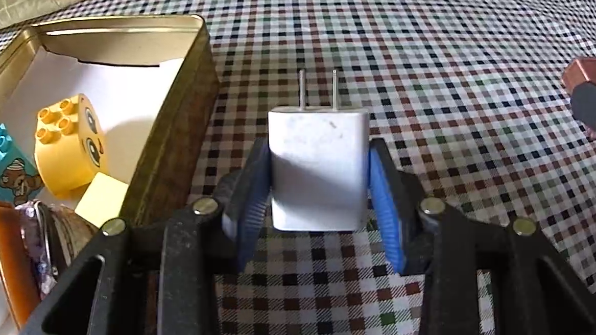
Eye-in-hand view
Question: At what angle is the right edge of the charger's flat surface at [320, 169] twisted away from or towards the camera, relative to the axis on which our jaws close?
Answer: 3 deg towards

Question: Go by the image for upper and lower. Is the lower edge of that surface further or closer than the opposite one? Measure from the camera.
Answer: further

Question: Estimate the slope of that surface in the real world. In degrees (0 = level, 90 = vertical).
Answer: 52 deg

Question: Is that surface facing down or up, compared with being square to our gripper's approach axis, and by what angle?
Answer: 13 deg up

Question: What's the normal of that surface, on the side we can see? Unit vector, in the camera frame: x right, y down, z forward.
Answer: [-0.10, 0.35, -0.93]

